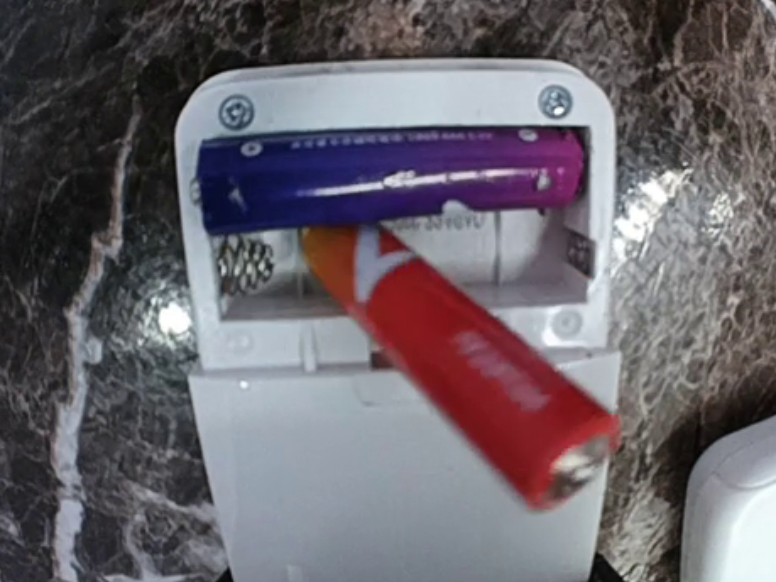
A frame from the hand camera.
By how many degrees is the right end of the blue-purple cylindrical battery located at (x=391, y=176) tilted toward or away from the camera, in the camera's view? away from the camera by 5 degrees
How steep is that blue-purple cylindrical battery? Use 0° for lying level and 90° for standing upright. 3 degrees
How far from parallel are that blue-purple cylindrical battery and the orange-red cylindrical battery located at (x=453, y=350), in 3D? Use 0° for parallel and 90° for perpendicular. 67 degrees
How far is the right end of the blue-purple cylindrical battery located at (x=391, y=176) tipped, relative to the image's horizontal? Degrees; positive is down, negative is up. -4
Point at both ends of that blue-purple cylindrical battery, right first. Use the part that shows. (x=585, y=167) and (x=198, y=193)
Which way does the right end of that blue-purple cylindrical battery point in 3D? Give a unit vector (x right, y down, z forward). x=0.99, y=-0.08, z=0.06
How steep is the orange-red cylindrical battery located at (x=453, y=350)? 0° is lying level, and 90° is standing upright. 59 degrees
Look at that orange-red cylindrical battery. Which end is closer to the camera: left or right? the right end
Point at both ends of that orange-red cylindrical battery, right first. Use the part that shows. (x=589, y=479) and (x=317, y=219)
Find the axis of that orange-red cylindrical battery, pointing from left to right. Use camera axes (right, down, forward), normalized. x=0.48, y=0.46, z=-0.75
